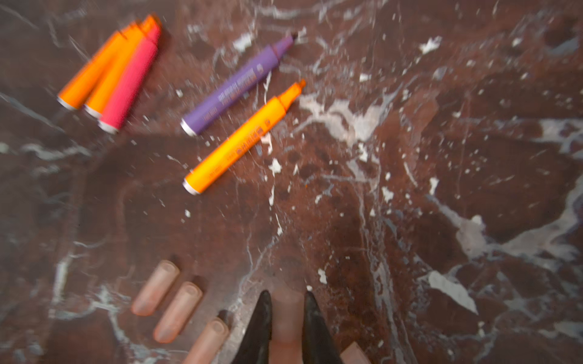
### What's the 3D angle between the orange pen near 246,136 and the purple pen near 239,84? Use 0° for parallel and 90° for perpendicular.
2°.

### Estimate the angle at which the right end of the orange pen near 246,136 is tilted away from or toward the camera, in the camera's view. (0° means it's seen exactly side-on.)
Toward by 2°.

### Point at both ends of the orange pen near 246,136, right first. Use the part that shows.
305,82 and 187,190

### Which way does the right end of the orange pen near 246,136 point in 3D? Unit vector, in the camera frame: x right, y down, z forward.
(0.76, -0.65, 0.00)

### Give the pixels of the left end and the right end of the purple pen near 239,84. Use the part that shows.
185,131 and 296,33

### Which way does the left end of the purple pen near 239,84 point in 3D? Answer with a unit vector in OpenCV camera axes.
(-0.79, 0.62, 0.02)

